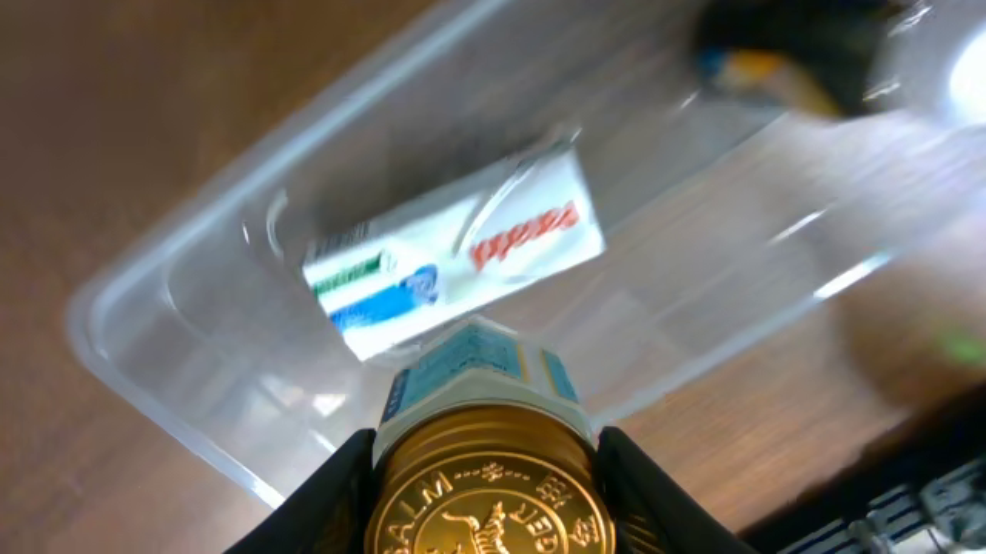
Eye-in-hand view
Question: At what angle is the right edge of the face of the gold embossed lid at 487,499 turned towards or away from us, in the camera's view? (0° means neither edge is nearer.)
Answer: Away from us by 1 degree.

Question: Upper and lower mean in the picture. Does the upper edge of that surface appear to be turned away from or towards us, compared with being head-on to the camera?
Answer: Towards us.

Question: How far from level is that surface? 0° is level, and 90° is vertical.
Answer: 20 degrees.

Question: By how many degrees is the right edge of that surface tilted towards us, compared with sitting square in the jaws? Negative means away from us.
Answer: -1

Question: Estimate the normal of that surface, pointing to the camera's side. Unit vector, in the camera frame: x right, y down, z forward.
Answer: [0.02, 0.09, -1.00]

